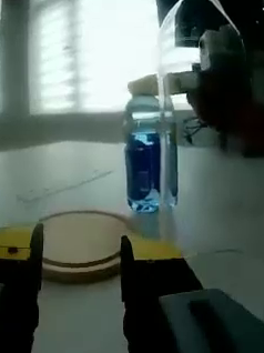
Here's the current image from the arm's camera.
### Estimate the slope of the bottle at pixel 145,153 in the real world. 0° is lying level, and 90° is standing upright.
85°.

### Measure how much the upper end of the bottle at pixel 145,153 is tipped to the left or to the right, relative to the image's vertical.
Right by 1°.

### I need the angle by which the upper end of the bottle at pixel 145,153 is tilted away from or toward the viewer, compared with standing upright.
Toward by 5°.

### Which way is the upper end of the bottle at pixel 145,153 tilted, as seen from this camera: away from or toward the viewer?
Toward.

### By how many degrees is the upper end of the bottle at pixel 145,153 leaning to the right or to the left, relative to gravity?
Right by 1°.

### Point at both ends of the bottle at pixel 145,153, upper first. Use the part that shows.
145,94 and 143,212

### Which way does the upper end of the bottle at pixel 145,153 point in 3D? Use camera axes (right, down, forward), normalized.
[0.01, -0.93, -0.36]

